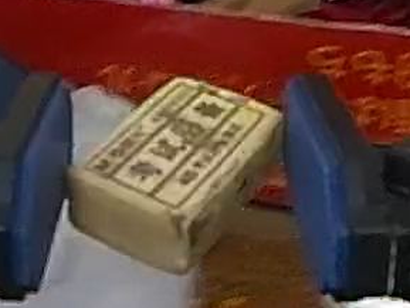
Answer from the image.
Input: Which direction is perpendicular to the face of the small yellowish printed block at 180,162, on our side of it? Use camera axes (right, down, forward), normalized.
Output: (-0.01, -0.69, -0.72)
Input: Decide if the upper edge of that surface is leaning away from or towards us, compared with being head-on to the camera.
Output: Away from us
